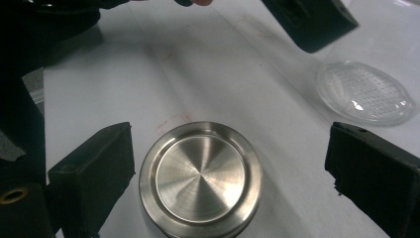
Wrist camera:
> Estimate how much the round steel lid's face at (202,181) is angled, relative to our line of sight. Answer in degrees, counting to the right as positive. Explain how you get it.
Normal (right, down, forward): [-0.07, -0.57, -0.82]
Result: -6
